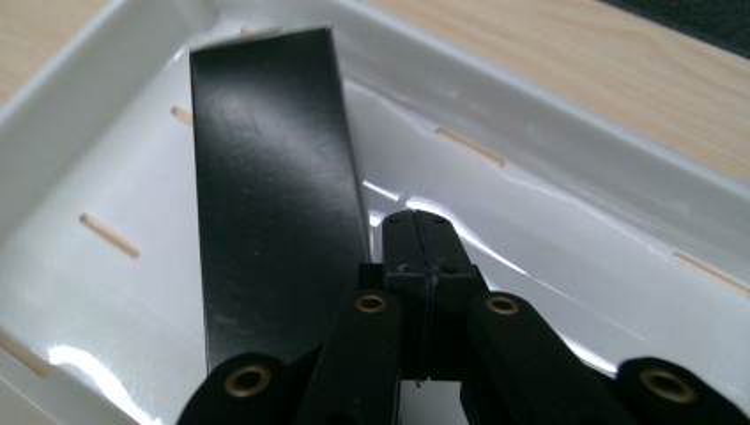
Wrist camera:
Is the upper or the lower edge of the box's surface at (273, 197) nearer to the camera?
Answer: lower
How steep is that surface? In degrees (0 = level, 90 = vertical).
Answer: 3 deg
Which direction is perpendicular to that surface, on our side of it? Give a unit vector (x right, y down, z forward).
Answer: x=0.00, y=-0.23, z=-0.97
